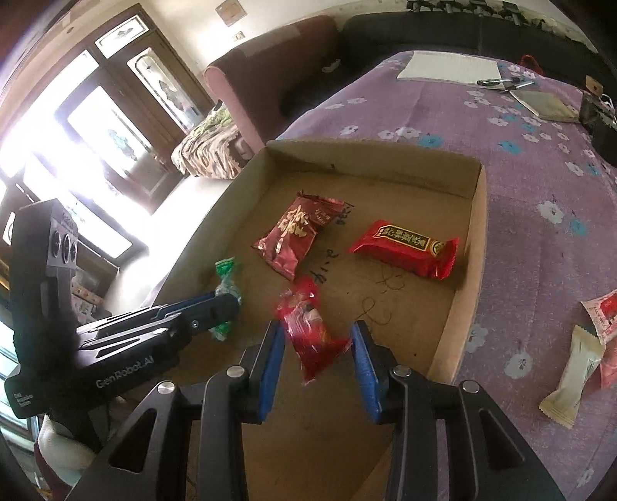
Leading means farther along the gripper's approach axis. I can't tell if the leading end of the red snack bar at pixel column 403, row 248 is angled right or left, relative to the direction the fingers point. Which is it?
Left

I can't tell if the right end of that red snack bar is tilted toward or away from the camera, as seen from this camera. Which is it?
Toward

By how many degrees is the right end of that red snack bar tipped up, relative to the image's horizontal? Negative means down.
-19

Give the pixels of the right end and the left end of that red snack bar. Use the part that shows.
column 453, row 266 and column 354, row 232

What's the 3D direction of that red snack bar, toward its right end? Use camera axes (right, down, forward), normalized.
(0.73, 0.29, -0.63)

